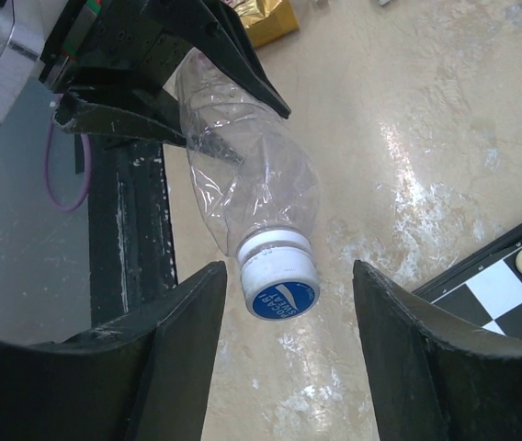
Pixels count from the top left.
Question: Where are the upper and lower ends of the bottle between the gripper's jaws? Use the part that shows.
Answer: [195, 48] and [299, 315]

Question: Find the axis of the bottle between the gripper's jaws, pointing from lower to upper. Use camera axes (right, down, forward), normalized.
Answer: x=-0.29, y=-0.76, z=0.58

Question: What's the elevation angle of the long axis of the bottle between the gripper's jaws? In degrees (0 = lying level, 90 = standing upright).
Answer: 14 degrees

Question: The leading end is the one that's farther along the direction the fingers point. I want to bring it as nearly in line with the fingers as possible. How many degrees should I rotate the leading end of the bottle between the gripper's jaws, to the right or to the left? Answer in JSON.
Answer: {"turn": "right", "degrees": 20}

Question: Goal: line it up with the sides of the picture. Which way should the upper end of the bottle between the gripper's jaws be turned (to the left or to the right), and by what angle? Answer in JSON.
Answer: {"turn": "right", "degrees": 21}

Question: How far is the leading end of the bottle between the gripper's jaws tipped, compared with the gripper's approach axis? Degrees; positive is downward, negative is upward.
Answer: -4

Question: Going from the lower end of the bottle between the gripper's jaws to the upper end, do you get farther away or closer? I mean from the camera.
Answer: Farther away

